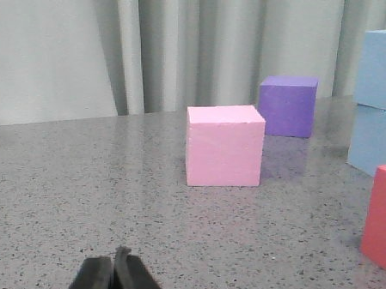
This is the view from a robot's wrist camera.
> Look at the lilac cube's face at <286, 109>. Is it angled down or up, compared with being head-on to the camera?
Down.
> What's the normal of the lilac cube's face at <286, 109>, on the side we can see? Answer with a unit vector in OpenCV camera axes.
[-0.29, 0.30, -0.91]
